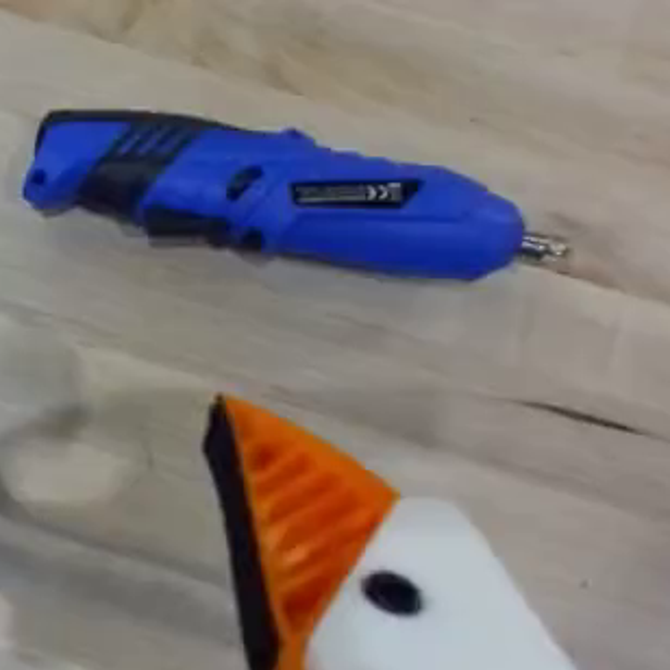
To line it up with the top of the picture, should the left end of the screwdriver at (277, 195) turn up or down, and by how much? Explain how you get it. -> Ends: left (32, 145); right (567, 254)
Result: turn it 11° down
